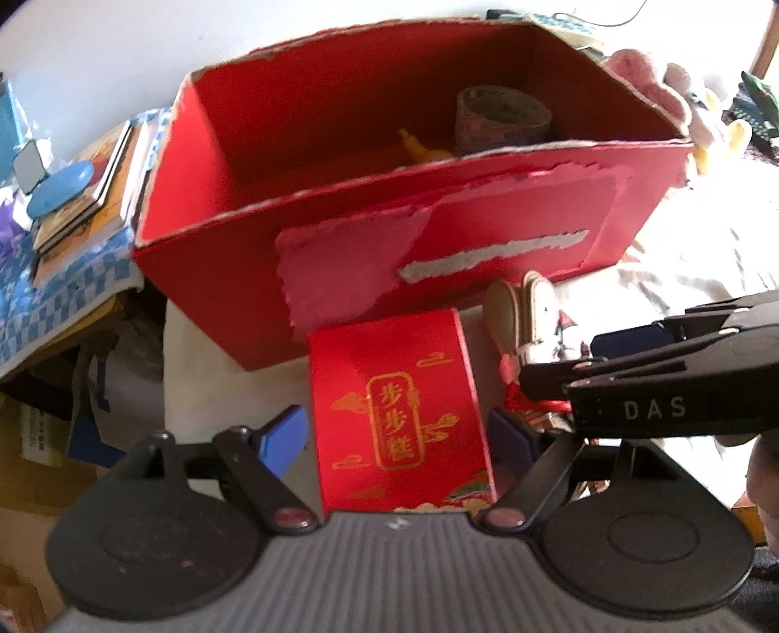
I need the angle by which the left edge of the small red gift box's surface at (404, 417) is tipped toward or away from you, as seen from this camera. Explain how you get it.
Normal (right, down, forward): [-0.10, -0.45, -0.89]
Result: Away by 3°
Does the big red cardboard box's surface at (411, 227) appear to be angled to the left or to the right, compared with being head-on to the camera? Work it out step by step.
Normal (right, down, forward): [0.28, 0.84, -0.46]
Result: Right
